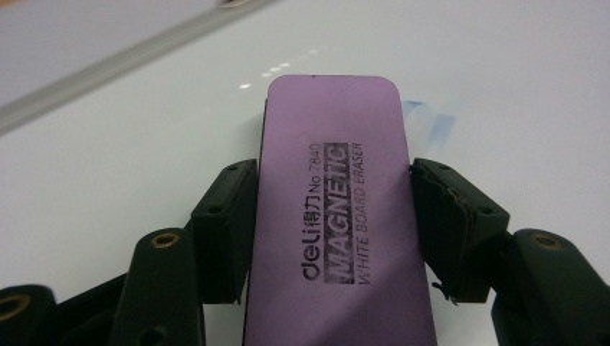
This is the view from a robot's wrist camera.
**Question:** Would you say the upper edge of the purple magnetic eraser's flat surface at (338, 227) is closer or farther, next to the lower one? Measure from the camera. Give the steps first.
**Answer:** Normal (right, down, forward): (0.01, -0.42, -0.91)
Result: Farther.

